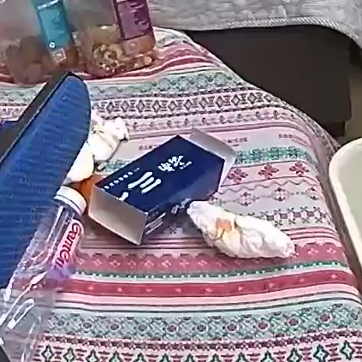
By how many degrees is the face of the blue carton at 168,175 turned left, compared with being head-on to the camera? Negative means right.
-2
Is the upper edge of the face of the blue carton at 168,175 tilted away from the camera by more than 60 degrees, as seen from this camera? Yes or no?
No
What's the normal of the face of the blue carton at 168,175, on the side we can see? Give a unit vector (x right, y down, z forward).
(0.03, -0.77, -0.63)
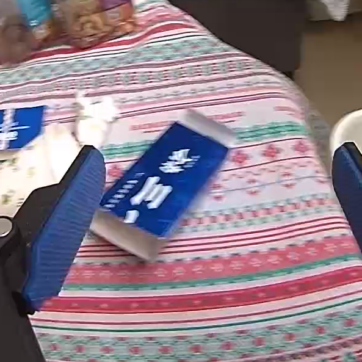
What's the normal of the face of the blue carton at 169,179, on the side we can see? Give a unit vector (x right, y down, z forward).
(0.05, -0.61, -0.79)
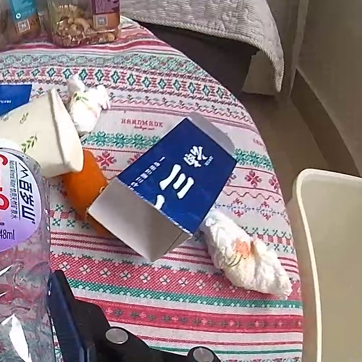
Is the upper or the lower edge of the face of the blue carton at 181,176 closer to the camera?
Lower
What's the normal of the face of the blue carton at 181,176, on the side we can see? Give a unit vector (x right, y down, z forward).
(0.45, -0.64, -0.62)
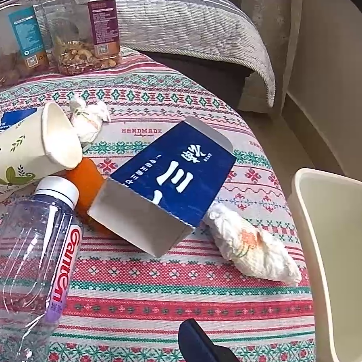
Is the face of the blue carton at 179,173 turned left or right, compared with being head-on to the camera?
Right
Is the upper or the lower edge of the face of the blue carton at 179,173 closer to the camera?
Lower
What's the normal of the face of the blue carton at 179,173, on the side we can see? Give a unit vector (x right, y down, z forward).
(0.38, -0.69, -0.62)
